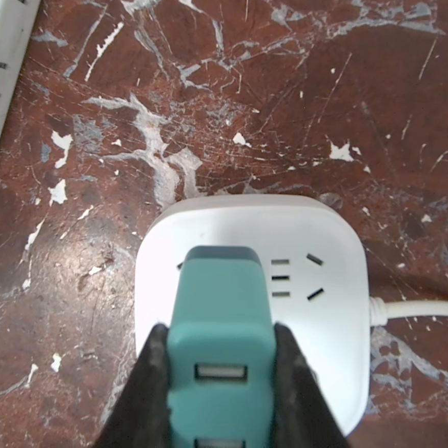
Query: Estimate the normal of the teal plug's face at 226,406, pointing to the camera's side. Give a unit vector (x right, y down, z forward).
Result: (0.01, 0.27, -0.96)
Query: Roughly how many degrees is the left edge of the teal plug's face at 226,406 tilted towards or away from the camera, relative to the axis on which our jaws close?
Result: 1° away
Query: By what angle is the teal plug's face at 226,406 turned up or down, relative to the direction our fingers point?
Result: 24° up
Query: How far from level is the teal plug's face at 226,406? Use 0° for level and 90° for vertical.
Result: 1°
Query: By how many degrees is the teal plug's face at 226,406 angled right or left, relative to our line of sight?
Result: 1° right
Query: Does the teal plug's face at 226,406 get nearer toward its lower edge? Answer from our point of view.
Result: Nope
